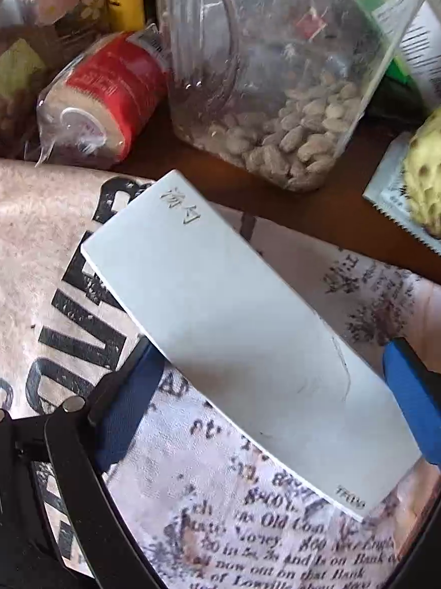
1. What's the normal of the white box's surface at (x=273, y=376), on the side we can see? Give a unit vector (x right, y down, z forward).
[0.04, -0.22, -0.97]
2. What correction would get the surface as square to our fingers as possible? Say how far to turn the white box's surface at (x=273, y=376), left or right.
turn it 13 degrees left
